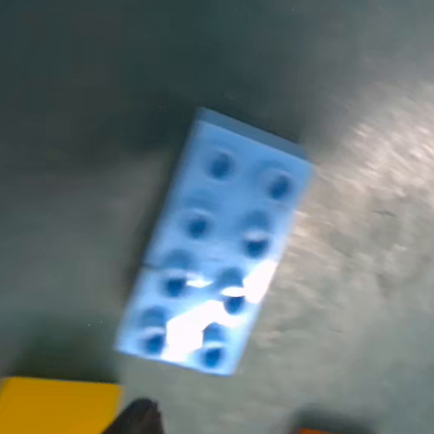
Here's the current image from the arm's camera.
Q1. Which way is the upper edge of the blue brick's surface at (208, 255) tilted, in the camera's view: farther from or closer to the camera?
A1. closer

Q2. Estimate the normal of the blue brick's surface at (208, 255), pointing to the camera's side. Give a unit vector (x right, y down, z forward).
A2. x=0.02, y=0.35, z=-0.94

